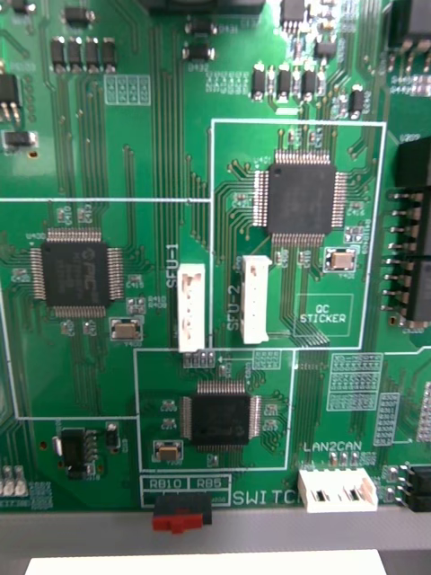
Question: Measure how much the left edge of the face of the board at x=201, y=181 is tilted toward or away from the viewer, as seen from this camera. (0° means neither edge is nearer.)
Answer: 0 deg

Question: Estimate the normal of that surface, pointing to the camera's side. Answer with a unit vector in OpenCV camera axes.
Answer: x=0.05, y=0.24, z=-0.97

